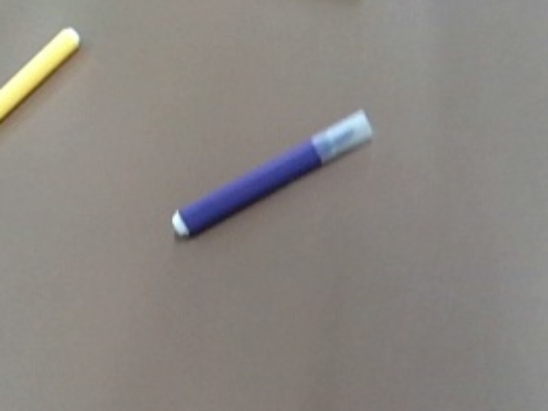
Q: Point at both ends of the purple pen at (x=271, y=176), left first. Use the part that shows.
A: (x=175, y=230) and (x=369, y=122)
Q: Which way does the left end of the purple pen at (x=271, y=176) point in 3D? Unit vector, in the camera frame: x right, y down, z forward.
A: (-0.87, 0.48, -0.05)
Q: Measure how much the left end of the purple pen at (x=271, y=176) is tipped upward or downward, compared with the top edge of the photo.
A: downward by 29 degrees
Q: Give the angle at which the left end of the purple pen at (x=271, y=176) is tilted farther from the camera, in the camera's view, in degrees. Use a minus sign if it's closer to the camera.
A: -4
